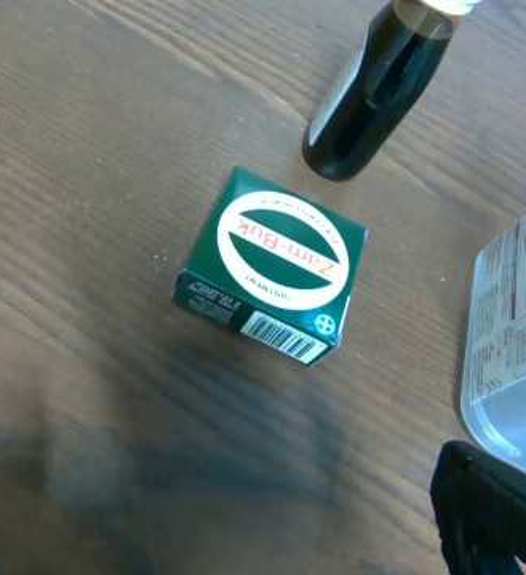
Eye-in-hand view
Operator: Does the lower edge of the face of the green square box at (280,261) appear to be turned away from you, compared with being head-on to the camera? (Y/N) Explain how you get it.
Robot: Normal (right, down, forward): (0.35, -0.46, -0.82)
Result: N
